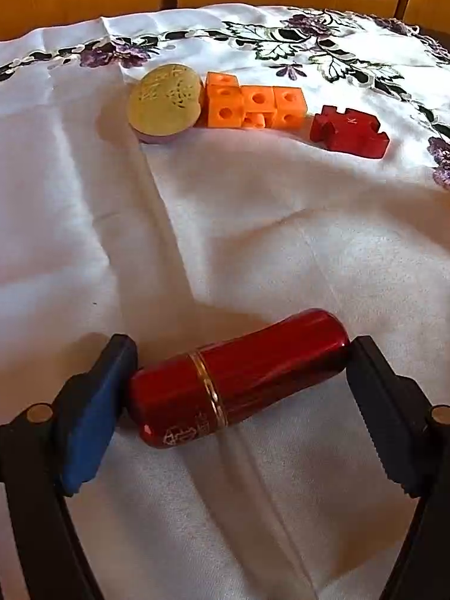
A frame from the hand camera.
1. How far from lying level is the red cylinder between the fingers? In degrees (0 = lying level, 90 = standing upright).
4°
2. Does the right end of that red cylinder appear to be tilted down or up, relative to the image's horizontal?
up
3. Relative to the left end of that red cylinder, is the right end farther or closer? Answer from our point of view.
farther
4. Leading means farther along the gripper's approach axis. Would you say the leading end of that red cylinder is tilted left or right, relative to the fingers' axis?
right
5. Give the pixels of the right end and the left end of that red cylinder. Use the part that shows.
(344, 329) and (131, 418)
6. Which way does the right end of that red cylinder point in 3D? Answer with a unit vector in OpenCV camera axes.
(0.90, -0.31, 0.32)
